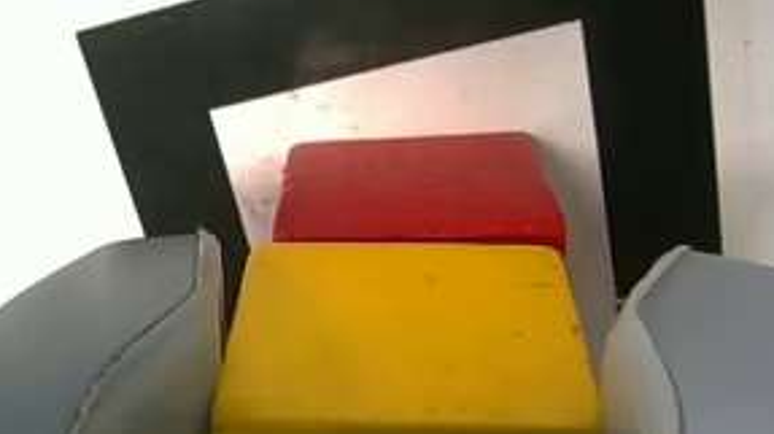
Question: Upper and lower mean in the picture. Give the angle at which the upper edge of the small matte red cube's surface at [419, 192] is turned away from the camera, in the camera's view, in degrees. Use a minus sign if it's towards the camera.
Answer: 70

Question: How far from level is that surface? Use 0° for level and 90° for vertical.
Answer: 88°

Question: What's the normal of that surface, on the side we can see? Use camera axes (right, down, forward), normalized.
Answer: (-0.02, -0.93, -0.37)

